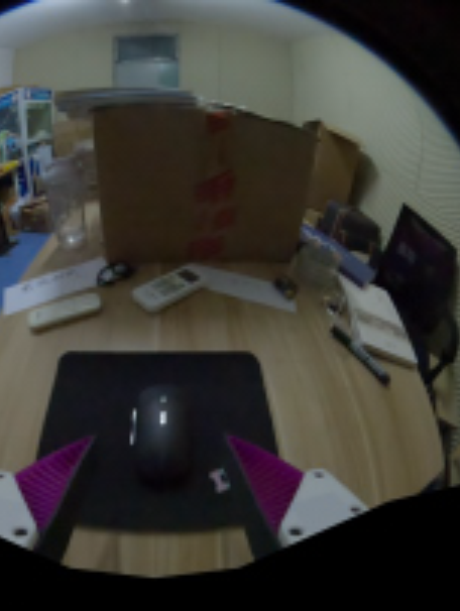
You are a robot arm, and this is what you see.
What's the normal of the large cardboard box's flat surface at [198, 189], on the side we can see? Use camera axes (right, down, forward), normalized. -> (0.30, 0.64, -0.71)
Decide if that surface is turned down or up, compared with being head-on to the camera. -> down
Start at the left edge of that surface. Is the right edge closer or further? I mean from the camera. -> further
